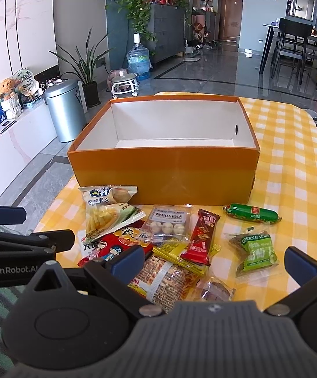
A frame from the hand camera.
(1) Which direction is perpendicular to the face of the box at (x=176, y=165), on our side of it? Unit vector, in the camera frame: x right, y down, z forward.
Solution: x=-0.13, y=0.68, z=-0.72
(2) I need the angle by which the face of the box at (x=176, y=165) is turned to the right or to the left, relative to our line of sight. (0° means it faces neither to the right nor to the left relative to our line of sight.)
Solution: Left by 6 deg
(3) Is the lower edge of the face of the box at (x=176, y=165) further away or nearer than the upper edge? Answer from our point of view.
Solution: Further away
